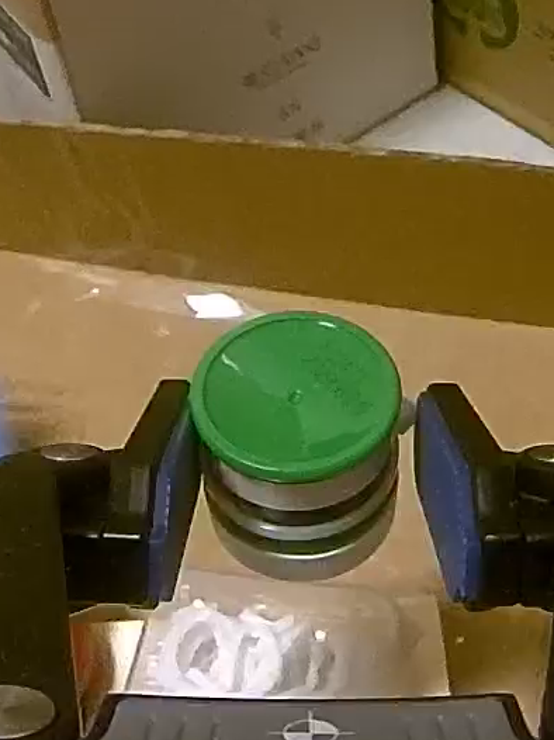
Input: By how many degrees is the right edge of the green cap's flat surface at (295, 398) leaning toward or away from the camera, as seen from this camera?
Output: toward by 2 deg
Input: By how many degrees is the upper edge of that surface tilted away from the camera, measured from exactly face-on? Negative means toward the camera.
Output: 39
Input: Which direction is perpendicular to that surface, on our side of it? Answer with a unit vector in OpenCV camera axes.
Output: [-0.03, -0.64, -0.76]
